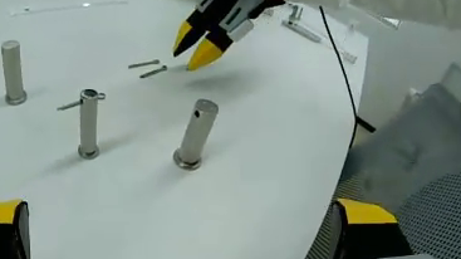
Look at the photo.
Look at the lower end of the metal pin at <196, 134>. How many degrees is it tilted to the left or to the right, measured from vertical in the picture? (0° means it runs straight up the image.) 21° to the left
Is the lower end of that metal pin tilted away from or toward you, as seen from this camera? away from me
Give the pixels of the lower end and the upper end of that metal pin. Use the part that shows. <183, 168> and <209, 100>
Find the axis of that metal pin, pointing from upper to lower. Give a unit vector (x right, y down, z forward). x=-0.35, y=0.75, z=0.56
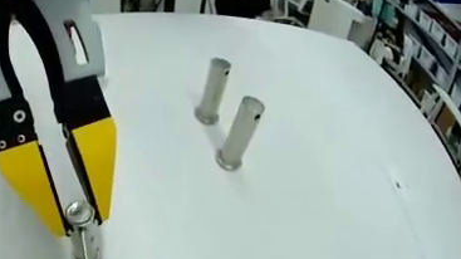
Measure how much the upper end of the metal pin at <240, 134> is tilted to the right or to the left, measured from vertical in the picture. 25° to the right
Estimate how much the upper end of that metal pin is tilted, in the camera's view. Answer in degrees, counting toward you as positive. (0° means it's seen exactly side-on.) 36
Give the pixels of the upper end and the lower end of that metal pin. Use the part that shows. <256, 98> and <223, 168>
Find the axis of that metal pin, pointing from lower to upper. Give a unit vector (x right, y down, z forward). x=0.34, y=-0.74, z=-0.59
